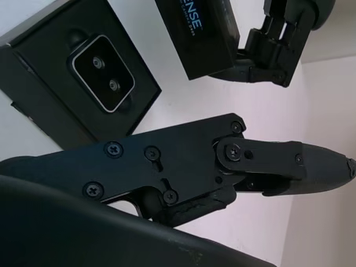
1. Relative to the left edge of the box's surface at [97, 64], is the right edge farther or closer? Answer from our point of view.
farther
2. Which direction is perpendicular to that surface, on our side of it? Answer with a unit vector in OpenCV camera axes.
(0.79, -0.09, -0.61)
